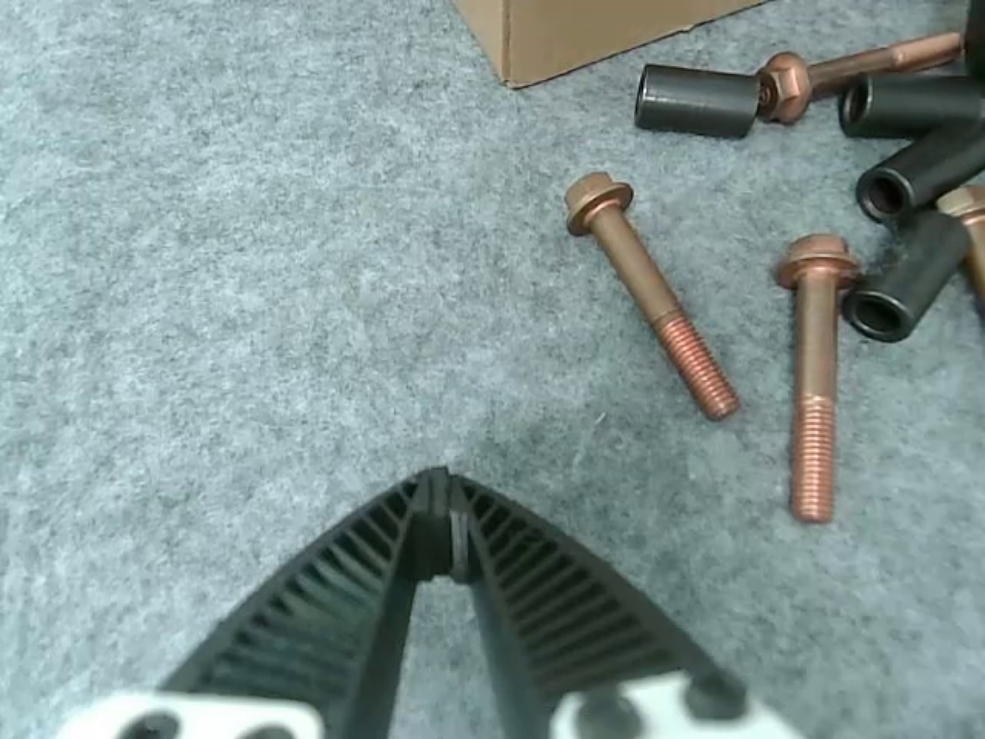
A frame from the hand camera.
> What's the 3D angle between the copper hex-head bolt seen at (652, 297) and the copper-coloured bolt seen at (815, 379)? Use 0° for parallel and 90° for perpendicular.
35°
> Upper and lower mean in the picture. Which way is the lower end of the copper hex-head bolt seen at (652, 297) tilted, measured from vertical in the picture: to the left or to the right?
Right
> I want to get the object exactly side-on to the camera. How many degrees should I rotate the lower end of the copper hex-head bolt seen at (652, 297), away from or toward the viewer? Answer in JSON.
{"turn": "away", "degrees": 17}
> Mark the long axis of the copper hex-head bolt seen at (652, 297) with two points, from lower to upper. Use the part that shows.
(726, 416) and (580, 179)
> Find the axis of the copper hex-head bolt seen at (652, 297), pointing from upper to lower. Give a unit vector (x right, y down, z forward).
(0.43, 0.85, -0.30)
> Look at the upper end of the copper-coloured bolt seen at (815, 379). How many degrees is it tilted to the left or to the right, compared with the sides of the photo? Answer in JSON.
{"direction": "right", "degrees": 1}
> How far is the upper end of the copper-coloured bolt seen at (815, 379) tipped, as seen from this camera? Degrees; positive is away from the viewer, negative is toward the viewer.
21
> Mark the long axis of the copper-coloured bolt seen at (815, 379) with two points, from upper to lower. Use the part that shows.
(817, 235) and (813, 523)
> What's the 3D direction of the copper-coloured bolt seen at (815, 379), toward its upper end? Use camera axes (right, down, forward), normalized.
(0.16, -0.93, 0.32)
